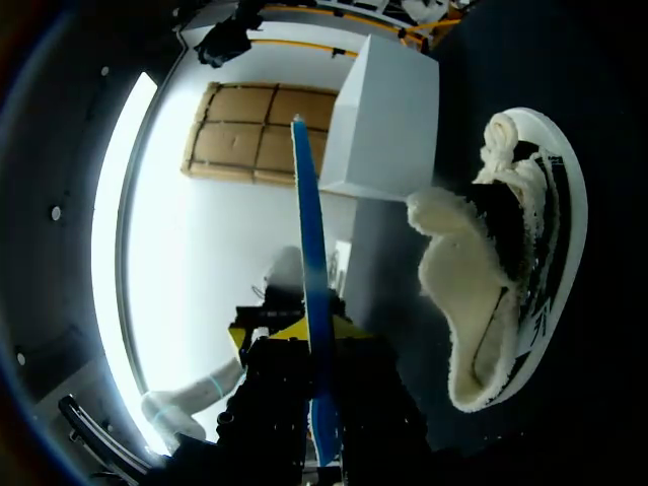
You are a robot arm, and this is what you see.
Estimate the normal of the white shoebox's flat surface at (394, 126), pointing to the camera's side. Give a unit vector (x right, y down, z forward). x=0.13, y=0.23, z=-0.96
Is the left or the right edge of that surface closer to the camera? left
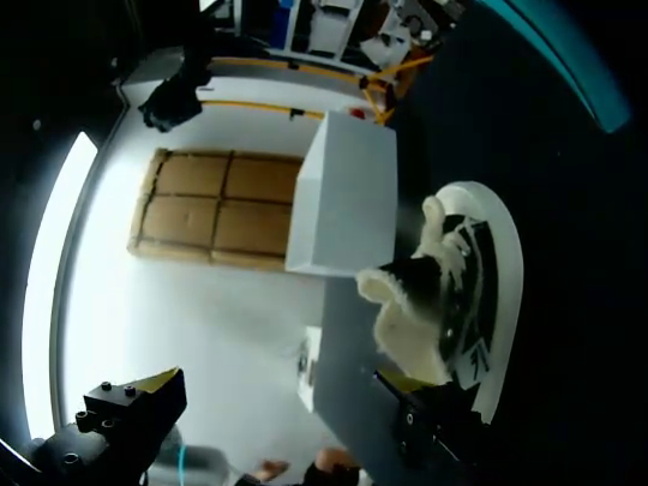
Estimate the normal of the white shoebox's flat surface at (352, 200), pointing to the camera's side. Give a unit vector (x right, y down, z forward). x=0.27, y=-0.12, z=-0.96
